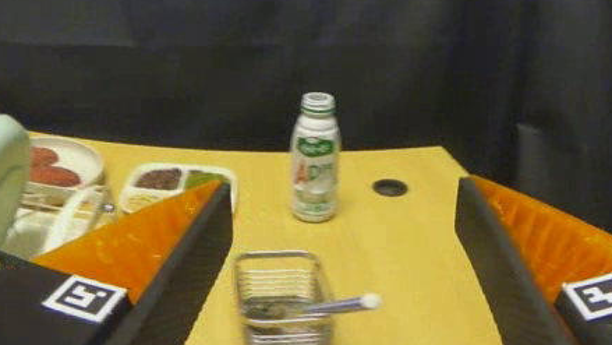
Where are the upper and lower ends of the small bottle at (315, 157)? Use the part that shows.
(317, 92) and (314, 221)

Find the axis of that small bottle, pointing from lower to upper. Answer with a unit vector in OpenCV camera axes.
(0.02, -0.89, -0.45)

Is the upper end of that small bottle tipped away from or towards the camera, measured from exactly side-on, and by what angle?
25 degrees towards

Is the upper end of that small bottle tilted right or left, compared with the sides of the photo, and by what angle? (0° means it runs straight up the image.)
1 degree right

